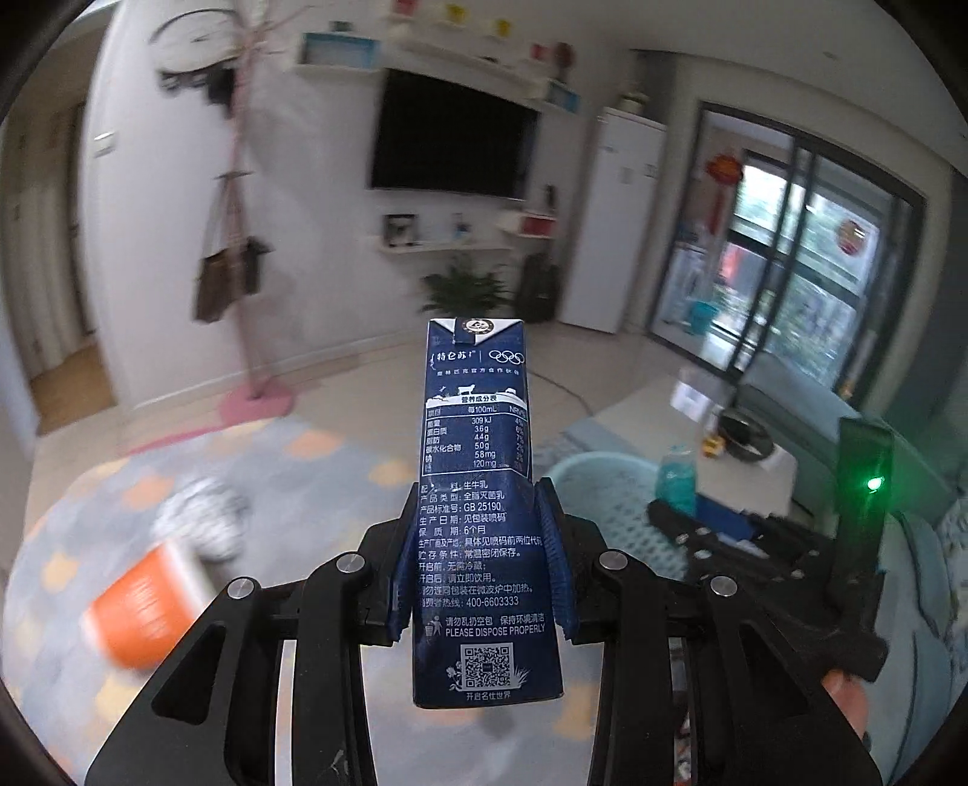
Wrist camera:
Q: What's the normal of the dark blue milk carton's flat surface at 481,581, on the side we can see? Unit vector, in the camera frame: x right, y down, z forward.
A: (0.07, -0.57, -0.82)
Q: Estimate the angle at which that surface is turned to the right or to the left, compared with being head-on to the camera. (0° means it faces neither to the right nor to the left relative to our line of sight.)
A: right by 4°
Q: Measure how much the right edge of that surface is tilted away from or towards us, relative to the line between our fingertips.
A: away by 3°
